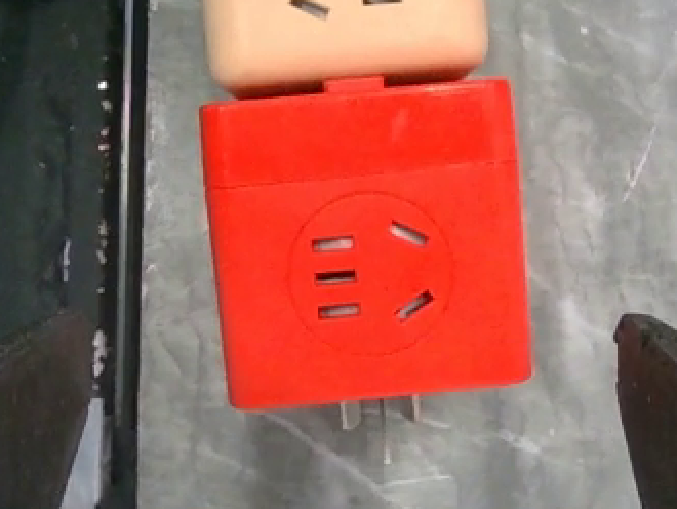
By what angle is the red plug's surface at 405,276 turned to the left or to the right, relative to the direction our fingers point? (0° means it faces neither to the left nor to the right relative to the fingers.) right by 4 deg
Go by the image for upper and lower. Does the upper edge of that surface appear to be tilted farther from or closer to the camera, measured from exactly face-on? closer
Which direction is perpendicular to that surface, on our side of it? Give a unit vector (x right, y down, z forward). [-0.01, 0.12, -0.99]
